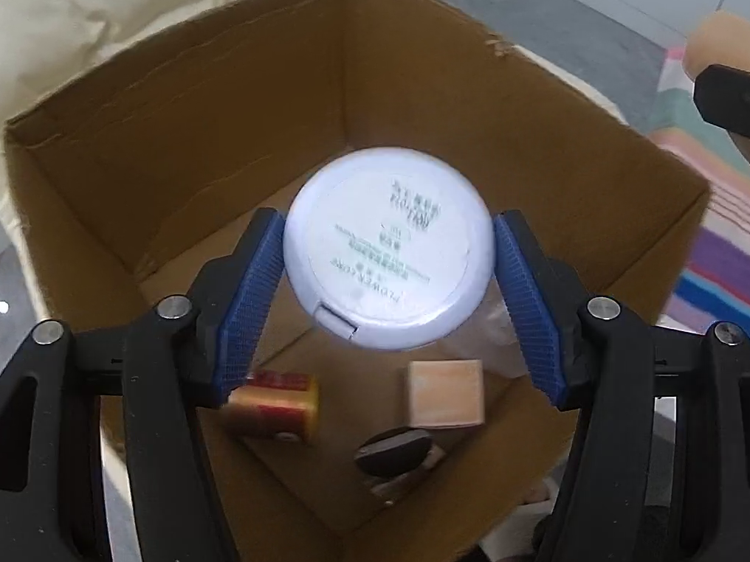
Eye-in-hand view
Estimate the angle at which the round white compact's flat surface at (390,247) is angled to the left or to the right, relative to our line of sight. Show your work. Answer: Normal (right, down, forward): (0.01, -0.17, -0.98)
Result: right by 2 degrees
